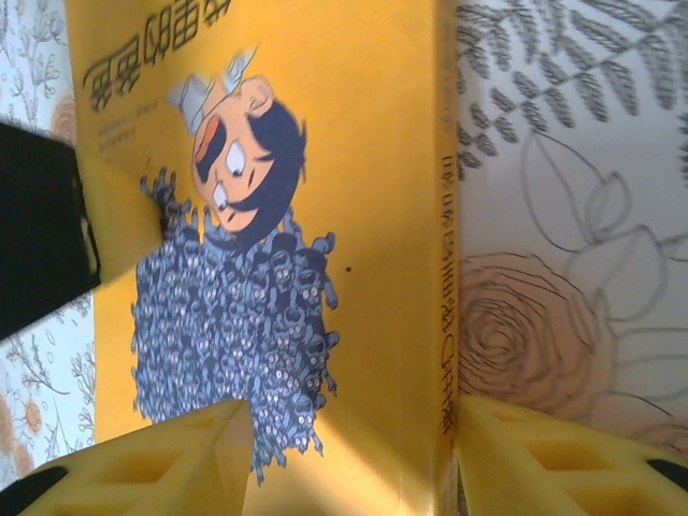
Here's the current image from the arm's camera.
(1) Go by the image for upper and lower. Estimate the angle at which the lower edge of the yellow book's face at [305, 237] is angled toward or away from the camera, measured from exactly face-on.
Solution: 1° away
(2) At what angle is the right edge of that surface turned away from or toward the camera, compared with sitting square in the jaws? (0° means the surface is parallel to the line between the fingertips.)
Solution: 33° toward
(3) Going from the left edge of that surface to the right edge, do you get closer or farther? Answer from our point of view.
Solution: closer
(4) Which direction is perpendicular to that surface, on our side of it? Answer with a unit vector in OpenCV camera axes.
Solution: (-0.55, 0.05, -0.83)
